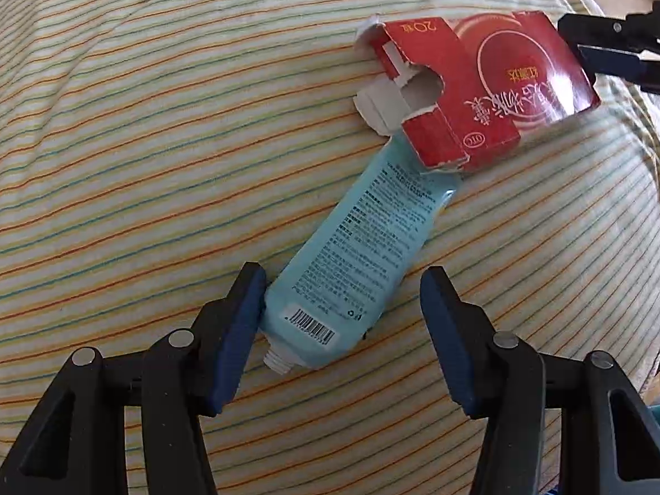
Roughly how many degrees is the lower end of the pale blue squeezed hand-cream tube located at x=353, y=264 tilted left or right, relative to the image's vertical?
left by 35 deg
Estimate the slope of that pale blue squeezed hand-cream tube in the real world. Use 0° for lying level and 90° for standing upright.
3 deg
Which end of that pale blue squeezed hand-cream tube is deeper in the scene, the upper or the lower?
upper
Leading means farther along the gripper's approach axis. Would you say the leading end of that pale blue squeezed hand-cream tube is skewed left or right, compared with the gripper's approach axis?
right
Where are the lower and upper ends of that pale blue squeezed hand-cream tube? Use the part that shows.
x=275, y=371 and x=426, y=152
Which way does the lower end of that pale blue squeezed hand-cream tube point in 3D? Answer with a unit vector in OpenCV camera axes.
(-0.57, 0.78, -0.27)
